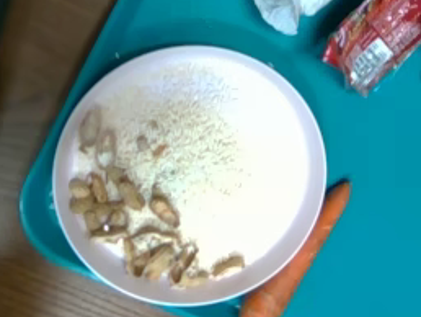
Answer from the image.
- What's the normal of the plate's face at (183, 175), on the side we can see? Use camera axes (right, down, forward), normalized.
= x=0.13, y=0.32, z=-0.94
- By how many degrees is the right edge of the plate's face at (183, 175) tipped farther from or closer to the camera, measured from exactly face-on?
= 5° farther from the camera
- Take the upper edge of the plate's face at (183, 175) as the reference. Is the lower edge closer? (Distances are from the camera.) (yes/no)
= no
